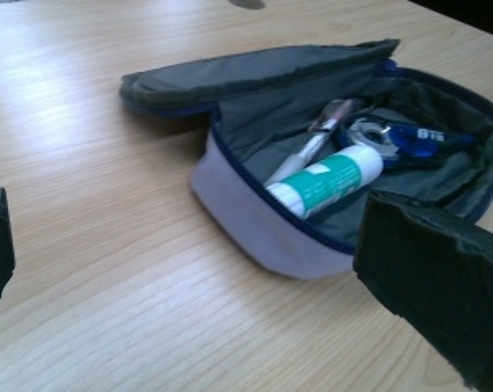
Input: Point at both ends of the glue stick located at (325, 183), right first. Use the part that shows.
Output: (378, 154) and (277, 208)
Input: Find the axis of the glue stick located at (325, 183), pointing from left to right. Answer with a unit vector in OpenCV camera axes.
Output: [0.64, -0.31, 0.70]
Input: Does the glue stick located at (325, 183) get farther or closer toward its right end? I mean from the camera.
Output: Farther
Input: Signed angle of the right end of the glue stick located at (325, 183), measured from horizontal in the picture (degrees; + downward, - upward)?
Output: -28
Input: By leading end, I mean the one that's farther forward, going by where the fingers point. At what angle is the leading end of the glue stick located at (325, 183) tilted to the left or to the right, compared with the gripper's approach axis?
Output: 55° to the right
